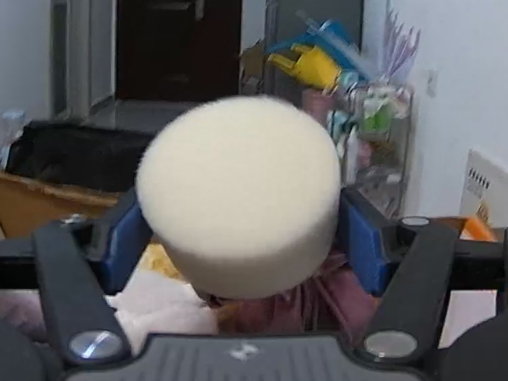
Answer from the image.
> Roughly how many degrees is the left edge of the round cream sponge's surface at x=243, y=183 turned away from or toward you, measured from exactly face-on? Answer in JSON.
{"direction": "away", "degrees": 2}
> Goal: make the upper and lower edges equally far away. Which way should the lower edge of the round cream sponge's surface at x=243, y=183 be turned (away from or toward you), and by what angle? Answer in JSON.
{"turn": "away", "degrees": 37}
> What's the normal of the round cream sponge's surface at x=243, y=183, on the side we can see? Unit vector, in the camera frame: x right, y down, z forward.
[-0.01, -0.59, -0.81]
